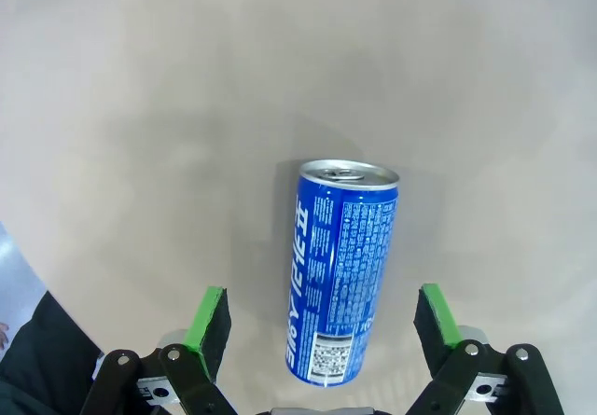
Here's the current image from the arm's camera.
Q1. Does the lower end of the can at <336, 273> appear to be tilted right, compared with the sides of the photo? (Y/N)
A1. N

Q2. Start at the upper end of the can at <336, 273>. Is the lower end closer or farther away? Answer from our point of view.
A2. Farther away

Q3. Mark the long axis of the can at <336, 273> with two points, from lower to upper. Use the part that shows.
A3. <318, 385> and <350, 160>

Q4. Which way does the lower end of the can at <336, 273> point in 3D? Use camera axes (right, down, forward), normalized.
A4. [-0.08, 0.94, 0.32]

